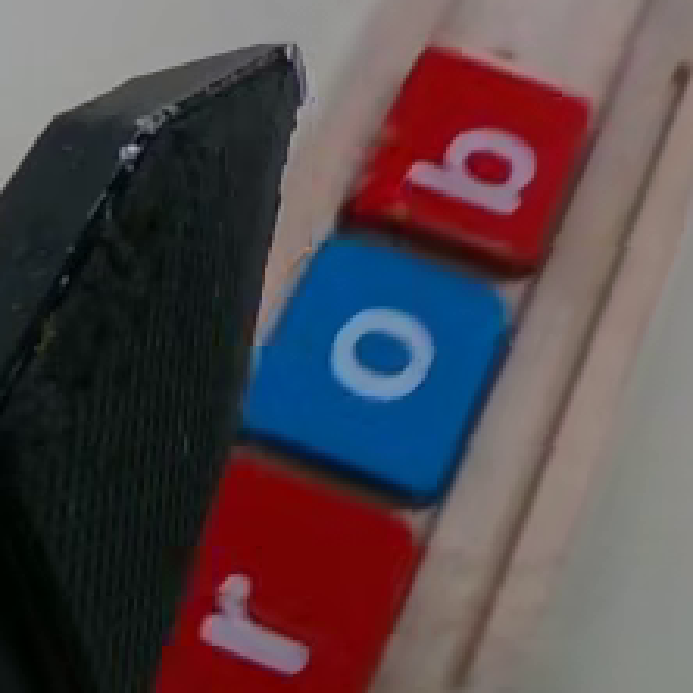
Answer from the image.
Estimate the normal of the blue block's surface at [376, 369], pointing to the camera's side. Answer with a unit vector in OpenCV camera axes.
[-0.03, -0.37, -0.93]
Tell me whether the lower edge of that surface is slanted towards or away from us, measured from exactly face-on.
Towards us.
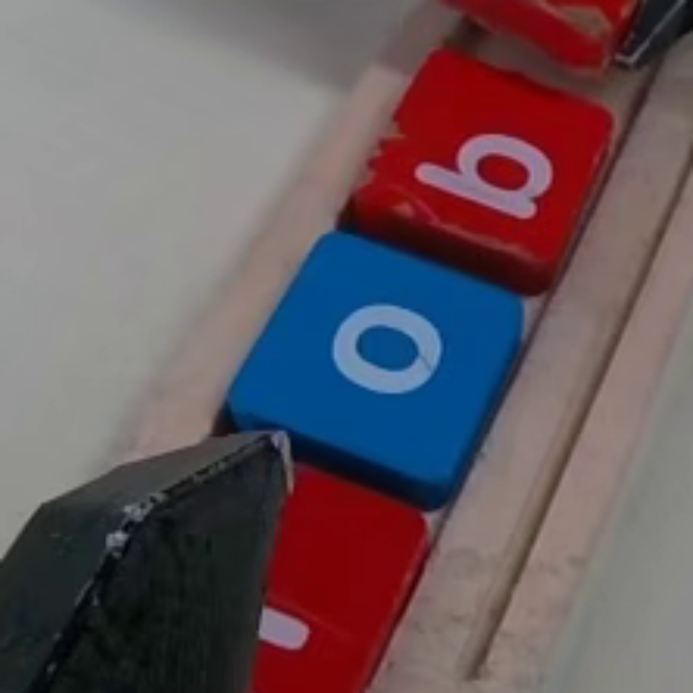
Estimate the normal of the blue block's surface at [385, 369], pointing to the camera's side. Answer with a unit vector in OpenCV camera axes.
[-0.01, -0.53, -0.85]
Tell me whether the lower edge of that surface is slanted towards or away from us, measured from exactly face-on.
Towards us.
